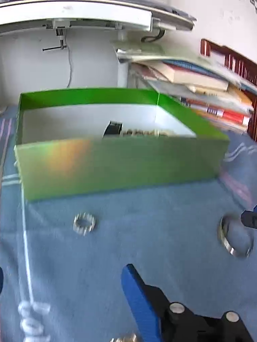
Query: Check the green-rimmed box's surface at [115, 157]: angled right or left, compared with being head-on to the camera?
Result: Right.
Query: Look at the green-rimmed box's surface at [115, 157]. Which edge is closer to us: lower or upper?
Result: The upper edge.
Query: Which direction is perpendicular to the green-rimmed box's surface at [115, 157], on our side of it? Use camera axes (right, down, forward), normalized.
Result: [0.36, 0.61, -0.71]
